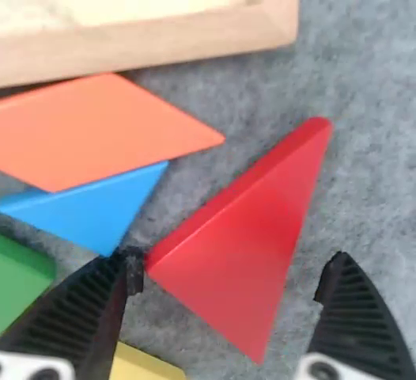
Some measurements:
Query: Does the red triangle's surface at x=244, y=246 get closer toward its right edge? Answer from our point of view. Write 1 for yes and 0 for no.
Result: 0
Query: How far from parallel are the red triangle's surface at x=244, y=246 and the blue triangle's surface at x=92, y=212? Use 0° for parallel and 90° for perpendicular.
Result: 1°
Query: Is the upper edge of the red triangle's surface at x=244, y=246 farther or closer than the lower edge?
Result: closer
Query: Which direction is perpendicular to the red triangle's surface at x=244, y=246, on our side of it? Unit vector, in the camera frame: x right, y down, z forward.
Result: (0.28, 0.45, -0.85)
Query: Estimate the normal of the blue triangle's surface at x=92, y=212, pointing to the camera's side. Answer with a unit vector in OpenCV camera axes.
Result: (0.28, 0.46, -0.84)
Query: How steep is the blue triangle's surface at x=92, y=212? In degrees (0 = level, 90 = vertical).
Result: 4°
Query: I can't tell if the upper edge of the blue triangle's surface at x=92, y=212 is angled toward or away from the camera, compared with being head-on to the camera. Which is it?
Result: toward
